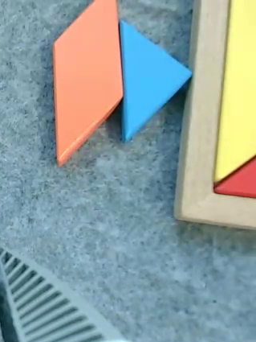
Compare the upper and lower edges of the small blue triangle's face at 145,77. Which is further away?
the upper edge
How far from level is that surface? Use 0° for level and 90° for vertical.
0 degrees
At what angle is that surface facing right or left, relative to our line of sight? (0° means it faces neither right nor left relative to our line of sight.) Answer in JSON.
{"direction": "right", "degrees": 12}
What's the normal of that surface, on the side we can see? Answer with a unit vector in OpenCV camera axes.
[0.17, -0.22, -0.96]
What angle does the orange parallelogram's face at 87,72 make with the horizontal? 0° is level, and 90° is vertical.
4 degrees
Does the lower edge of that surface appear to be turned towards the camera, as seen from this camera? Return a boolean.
true
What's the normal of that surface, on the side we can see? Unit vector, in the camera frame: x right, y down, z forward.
[0.11, -0.23, -0.97]
